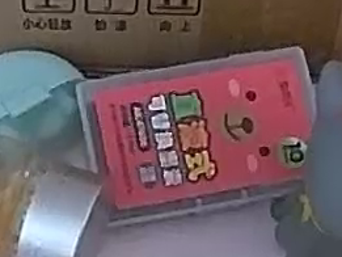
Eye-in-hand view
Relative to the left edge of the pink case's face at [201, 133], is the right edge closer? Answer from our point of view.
no
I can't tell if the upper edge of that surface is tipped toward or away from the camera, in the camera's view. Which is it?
away
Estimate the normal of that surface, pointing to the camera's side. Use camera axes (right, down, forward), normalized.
x=0.11, y=-0.31, z=-0.94
